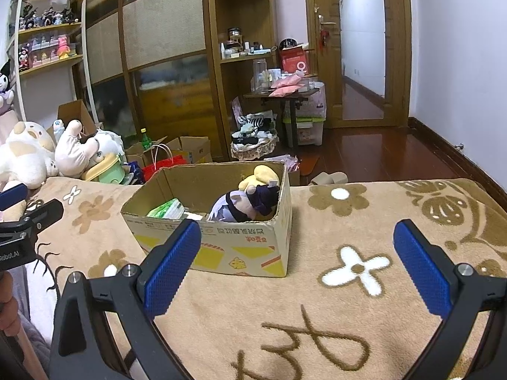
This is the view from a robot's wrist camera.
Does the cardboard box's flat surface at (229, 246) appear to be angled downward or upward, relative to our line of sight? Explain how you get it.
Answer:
Normal (right, down, forward): (-0.19, 0.58, -0.79)
Result: Downward
